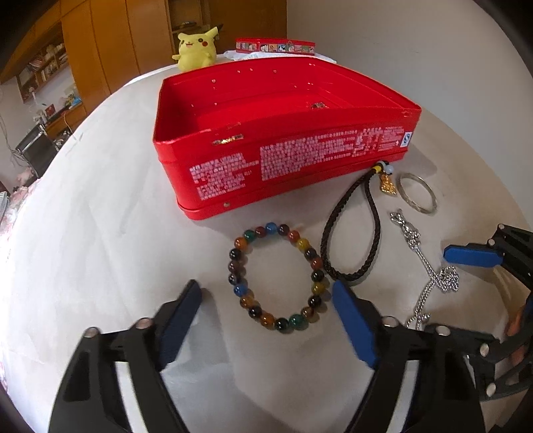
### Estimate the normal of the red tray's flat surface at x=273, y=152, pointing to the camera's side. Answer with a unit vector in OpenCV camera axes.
(0.39, 0.72, -0.58)

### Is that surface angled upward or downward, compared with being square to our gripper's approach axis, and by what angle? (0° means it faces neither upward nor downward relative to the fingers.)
38° downward

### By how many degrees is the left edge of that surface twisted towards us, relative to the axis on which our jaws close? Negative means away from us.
23

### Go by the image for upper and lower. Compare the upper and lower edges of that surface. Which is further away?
the lower edge

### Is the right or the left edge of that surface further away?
the right edge

